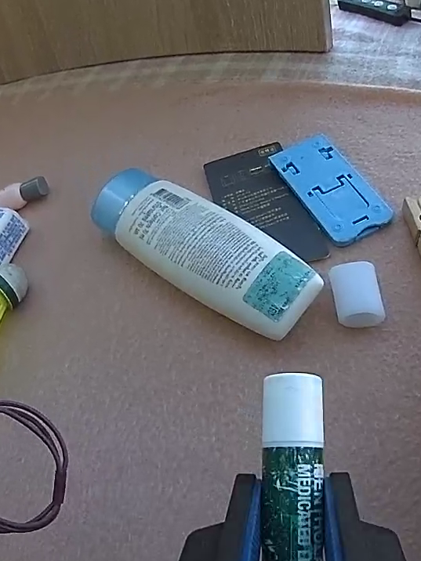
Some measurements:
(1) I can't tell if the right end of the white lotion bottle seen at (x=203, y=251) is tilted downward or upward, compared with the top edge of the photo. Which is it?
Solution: down
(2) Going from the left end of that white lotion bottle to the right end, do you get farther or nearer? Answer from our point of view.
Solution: nearer
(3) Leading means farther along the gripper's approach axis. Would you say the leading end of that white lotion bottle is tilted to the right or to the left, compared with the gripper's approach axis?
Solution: left
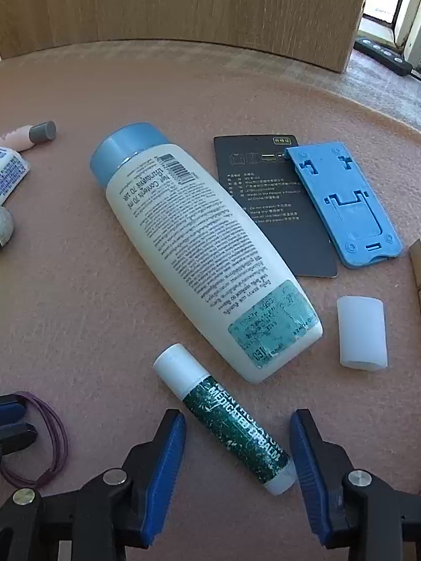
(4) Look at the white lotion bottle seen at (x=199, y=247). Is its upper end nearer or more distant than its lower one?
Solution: more distant
